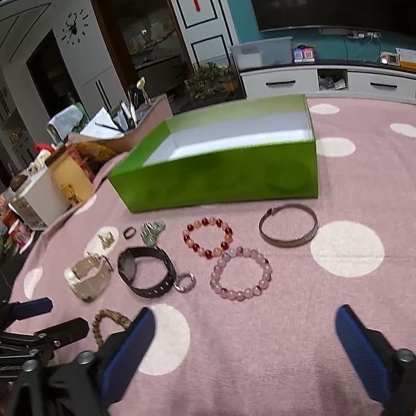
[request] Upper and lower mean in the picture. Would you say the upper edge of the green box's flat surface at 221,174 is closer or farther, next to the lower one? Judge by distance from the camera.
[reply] Closer.
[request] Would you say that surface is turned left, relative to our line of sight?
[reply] Yes.
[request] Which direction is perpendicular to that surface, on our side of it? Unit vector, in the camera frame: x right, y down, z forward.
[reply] (-0.26, 0.68, -0.69)
